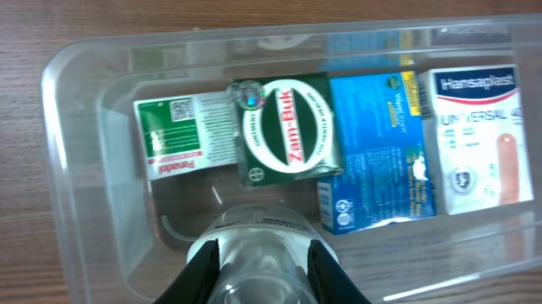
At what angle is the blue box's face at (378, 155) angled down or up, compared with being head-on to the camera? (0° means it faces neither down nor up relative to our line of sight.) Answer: 1° down
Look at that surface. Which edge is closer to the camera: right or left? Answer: The left edge
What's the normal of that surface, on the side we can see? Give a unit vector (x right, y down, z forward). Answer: x=0.13, y=0.00, z=-0.99
